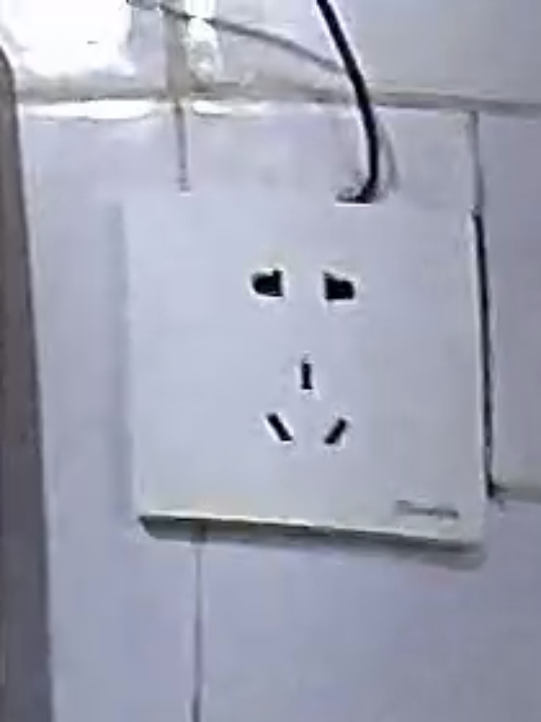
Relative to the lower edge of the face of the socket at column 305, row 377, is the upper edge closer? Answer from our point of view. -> No
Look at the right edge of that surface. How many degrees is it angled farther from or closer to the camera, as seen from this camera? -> Closer to the camera by 3°
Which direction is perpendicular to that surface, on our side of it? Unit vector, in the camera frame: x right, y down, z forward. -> x=-0.08, y=-0.27, z=-0.96
